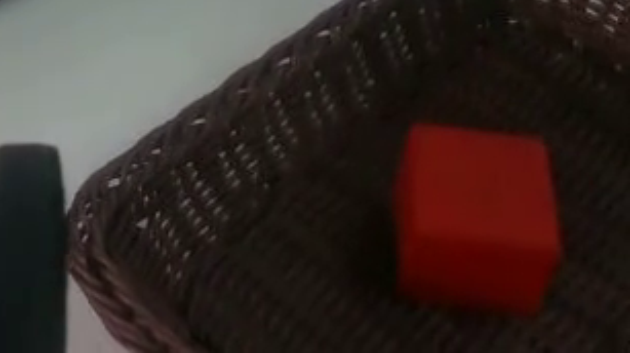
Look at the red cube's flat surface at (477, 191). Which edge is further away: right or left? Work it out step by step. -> Normal (right, down, forward): [0.09, -0.54, -0.84]
Result: right
